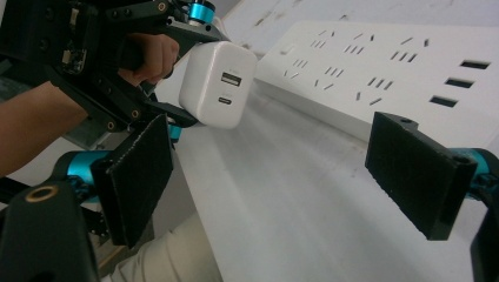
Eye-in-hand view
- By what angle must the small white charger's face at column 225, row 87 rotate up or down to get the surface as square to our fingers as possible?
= turn it 1 degree down
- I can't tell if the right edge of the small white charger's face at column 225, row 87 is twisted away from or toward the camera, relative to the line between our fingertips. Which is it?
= away
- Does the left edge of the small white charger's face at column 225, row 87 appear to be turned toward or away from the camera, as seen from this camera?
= toward
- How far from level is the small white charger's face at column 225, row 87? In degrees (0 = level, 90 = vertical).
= 78 degrees
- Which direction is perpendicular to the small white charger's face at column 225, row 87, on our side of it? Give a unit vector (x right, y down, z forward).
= (0.36, 0.27, -0.89)
